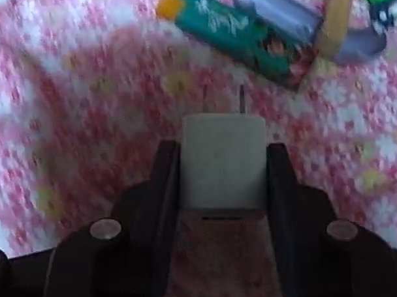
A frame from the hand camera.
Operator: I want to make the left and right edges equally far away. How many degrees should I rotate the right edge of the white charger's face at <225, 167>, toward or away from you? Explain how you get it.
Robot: Normal (right, down, forward): [-0.08, -0.27, -0.96]
Result: Turn it away from me by 1 degree
